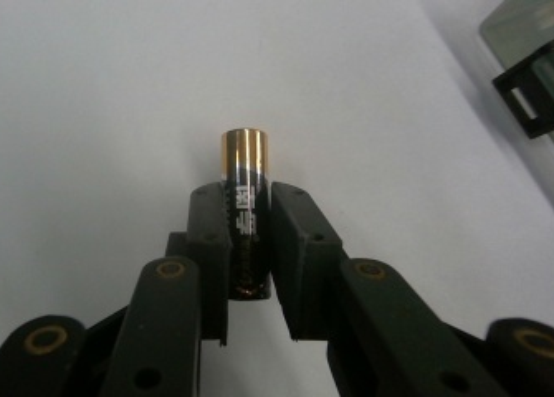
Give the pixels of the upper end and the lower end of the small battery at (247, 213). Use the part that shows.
(244, 129) and (250, 300)
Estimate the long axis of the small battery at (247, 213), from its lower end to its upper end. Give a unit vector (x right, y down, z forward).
[-0.04, -1.00, 0.06]
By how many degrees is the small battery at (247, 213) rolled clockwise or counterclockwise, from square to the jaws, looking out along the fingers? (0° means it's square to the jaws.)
2 degrees counterclockwise.
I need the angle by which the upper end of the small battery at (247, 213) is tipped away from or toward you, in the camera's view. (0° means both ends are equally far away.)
1 degree away from me.
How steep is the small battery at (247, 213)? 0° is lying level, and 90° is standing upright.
8 degrees.
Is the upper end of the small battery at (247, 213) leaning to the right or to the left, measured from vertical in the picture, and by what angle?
2 degrees to the left.
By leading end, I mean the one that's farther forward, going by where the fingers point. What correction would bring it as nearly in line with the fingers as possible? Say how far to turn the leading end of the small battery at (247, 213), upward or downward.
Turn it 68 degrees downward.
